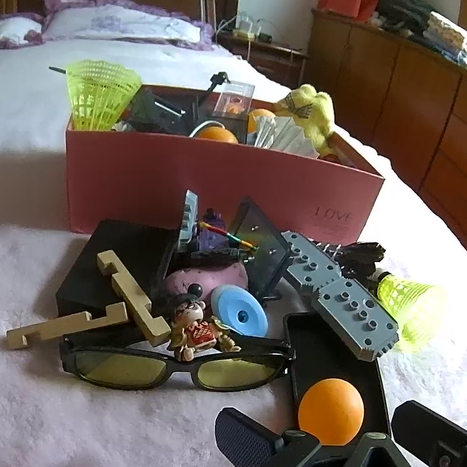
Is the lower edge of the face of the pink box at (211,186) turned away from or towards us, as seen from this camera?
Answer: Away.
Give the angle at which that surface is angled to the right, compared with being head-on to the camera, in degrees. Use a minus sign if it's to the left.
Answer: 12
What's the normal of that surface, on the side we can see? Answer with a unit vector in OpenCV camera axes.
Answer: (0.22, 0.59, -0.78)
